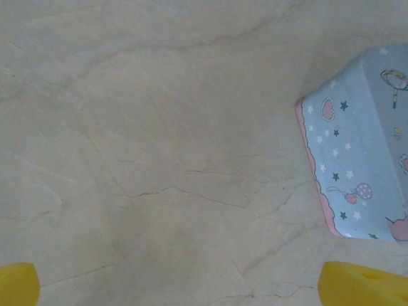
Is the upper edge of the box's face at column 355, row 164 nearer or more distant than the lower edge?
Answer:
nearer
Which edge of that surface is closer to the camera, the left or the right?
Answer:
right
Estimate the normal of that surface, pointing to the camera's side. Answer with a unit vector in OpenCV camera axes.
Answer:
(-0.95, 0.18, -0.26)
